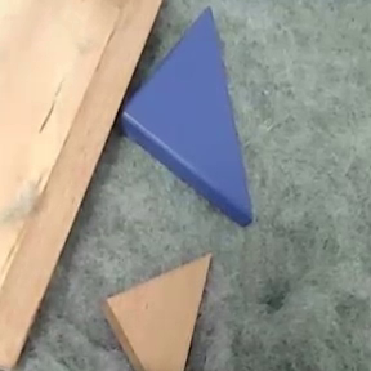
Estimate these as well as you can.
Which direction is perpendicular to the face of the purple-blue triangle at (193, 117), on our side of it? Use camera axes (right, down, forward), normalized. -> x=0.33, y=-0.38, z=-0.86
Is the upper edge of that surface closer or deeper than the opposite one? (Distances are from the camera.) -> Deeper.
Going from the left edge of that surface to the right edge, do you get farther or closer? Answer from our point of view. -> Farther.
